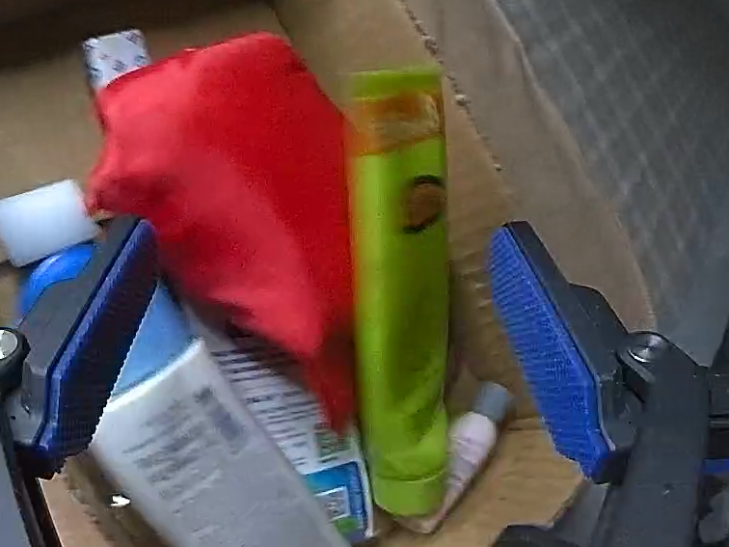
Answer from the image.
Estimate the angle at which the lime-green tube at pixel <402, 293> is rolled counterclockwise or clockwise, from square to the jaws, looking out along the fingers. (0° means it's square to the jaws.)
counterclockwise by 4°
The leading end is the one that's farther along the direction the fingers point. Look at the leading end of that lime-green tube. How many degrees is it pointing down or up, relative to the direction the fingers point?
up by 71°
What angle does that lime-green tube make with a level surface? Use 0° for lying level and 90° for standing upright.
19°
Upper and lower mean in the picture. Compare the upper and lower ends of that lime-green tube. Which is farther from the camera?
lower
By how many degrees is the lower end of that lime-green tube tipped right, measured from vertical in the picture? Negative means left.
2
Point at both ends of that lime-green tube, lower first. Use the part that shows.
<406, 515> and <390, 69>
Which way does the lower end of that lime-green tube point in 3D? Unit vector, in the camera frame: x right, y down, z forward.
x=0.05, y=0.96, z=0.28
